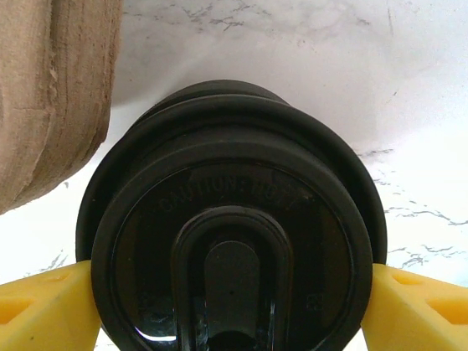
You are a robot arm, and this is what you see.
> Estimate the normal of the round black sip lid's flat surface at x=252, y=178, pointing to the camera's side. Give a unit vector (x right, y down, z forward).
x=0.02, y=0.27, z=-0.96
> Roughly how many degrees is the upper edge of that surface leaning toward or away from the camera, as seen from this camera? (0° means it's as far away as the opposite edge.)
Toward by 16°
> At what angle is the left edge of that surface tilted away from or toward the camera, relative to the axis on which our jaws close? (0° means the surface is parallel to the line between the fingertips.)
Toward by 1°
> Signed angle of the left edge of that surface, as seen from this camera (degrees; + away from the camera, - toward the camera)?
-4
